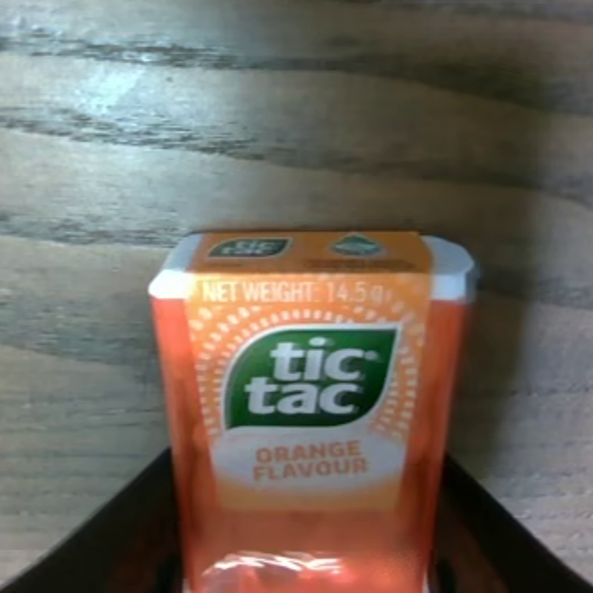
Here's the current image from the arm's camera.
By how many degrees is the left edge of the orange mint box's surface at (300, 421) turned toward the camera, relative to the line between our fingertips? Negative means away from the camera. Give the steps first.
Normal (right, down, forward): [0.00, 0.33, -0.94]
Line between the fingertips: [1.00, 0.02, -0.06]
Result: 3
